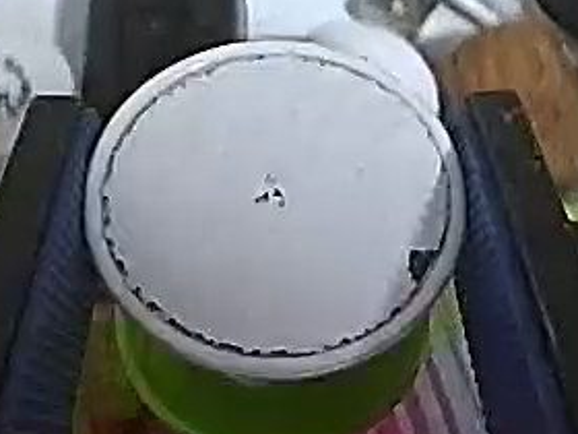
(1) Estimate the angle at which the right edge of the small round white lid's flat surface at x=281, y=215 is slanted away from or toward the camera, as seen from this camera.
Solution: 2° away
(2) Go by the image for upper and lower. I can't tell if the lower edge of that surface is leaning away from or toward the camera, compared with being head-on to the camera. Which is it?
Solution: toward
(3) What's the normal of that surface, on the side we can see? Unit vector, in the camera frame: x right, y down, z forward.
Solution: x=0.04, y=-0.35, z=-0.94
